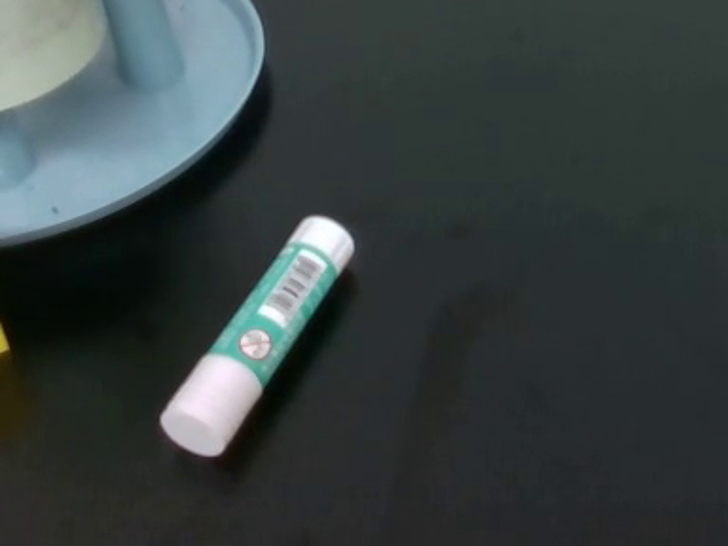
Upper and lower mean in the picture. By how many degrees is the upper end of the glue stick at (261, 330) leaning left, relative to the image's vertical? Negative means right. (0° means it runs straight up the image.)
-32

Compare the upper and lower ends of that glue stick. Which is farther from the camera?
the upper end

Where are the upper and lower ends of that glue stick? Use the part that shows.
(331, 220) and (185, 450)

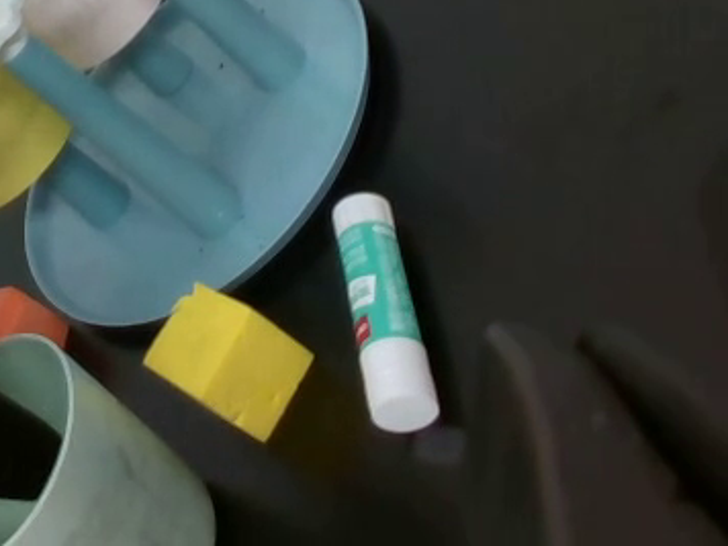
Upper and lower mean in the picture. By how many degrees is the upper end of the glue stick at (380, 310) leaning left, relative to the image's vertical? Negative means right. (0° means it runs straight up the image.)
12

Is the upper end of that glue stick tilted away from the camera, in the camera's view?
yes

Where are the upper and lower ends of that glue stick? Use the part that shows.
(356, 194) and (406, 432)

